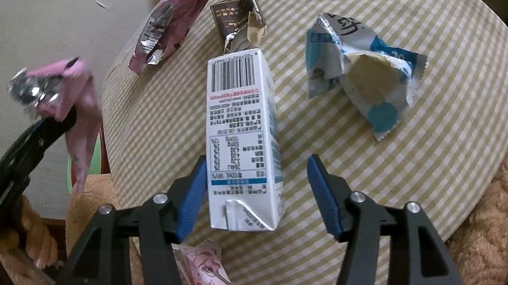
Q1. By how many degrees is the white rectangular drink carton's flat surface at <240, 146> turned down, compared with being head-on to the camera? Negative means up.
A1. -7

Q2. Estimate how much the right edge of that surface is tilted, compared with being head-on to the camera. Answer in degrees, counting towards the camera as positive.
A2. 20

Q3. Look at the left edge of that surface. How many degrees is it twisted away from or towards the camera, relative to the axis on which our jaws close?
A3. away from the camera by 15 degrees

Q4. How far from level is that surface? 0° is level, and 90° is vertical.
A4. 10 degrees

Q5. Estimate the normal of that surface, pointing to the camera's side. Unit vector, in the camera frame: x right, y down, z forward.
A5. x=-0.27, y=-0.12, z=-0.95

